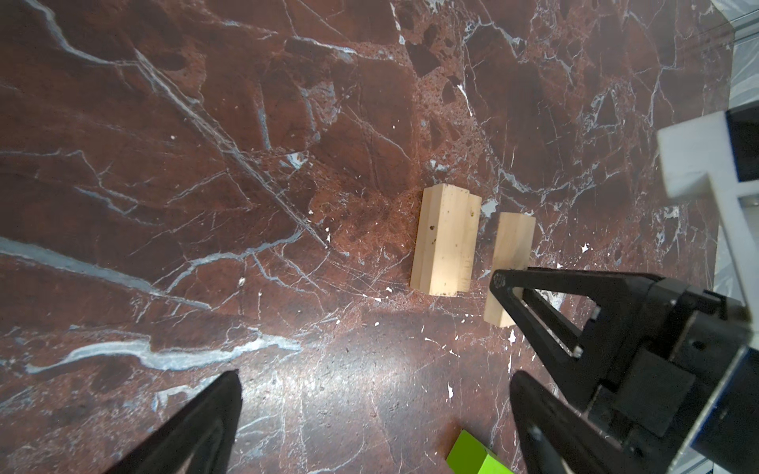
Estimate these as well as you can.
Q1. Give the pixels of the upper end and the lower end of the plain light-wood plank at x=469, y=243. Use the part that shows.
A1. x=474, y=194 and x=463, y=291

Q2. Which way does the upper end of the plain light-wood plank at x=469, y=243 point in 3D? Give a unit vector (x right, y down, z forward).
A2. x=0.14, y=-0.99, z=0.05

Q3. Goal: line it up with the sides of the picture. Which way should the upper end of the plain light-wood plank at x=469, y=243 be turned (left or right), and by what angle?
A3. turn it 7 degrees left

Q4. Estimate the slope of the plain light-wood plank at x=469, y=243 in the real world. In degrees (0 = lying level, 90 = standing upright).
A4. 1 degree

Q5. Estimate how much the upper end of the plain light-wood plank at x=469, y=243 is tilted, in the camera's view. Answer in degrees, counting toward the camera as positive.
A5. -4

